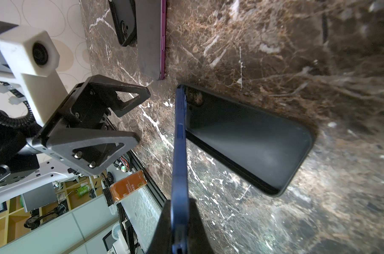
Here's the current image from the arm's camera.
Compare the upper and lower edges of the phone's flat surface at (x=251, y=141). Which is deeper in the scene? lower
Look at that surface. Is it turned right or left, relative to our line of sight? left
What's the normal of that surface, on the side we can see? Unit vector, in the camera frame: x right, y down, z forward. x=-0.69, y=0.29, z=-0.66
